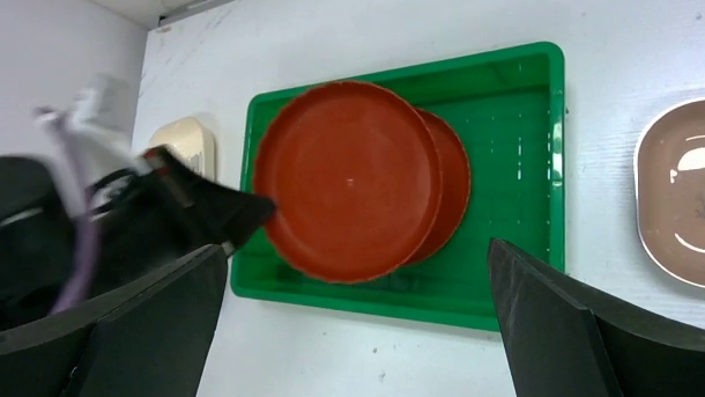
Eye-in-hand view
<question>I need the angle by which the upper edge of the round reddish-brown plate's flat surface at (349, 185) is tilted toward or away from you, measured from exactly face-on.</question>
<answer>away by 2 degrees</answer>
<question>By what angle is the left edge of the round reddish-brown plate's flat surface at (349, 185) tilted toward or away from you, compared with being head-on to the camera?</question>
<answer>away by 21 degrees</answer>
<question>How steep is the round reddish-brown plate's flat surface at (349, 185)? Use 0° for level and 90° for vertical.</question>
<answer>16 degrees</answer>
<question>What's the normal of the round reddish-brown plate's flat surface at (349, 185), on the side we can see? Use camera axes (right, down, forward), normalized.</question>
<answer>[-0.35, -0.01, -0.93]</answer>
